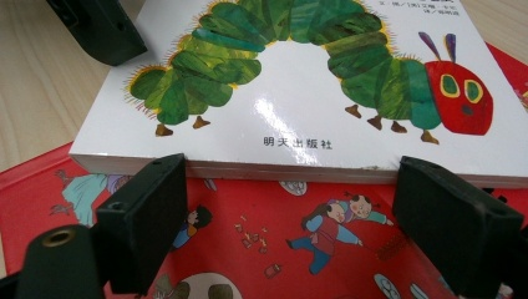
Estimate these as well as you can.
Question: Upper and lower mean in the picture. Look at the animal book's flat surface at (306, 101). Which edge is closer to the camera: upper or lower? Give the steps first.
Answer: Normal (right, down, forward): x=0.03, y=-0.50, z=-0.86
Result: Lower.

